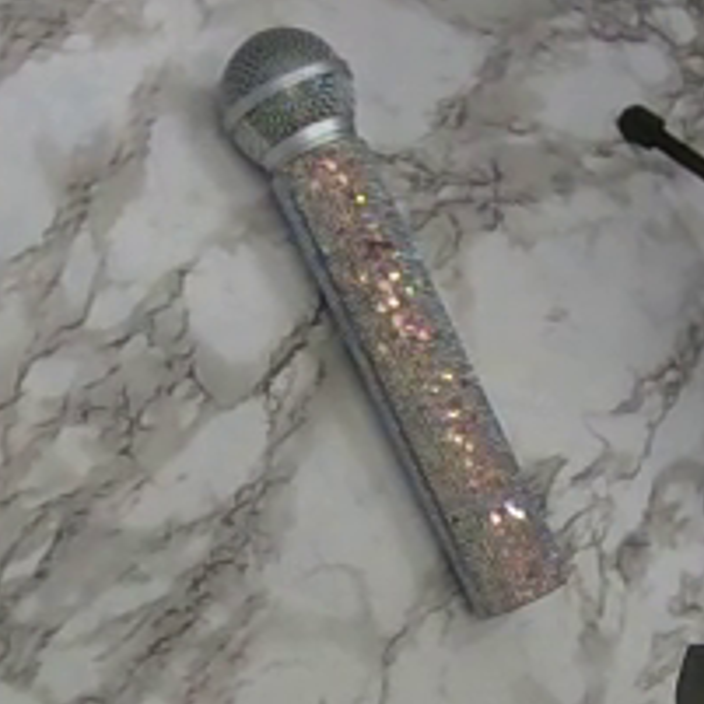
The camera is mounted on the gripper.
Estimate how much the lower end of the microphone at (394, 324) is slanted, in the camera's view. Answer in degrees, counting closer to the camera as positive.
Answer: 4
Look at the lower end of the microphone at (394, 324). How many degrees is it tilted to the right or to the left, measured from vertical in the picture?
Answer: 25° to the right
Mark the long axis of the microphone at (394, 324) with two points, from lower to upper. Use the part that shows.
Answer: (526, 603) and (256, 33)
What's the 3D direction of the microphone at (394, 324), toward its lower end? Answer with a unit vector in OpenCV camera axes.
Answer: [0.43, 0.90, -0.06]
